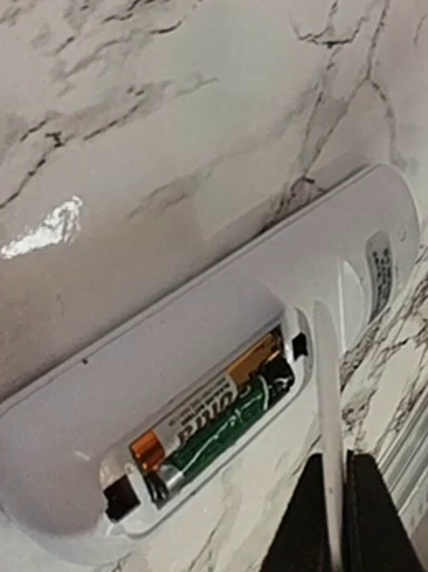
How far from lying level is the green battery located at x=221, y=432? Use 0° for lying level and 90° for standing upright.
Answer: 0 degrees
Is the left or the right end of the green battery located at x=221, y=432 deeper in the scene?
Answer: right
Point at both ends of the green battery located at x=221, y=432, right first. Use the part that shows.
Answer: x=291, y=366 and x=149, y=496
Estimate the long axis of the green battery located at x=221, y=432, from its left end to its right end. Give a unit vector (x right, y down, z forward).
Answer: (0.70, -0.50, 0.52)
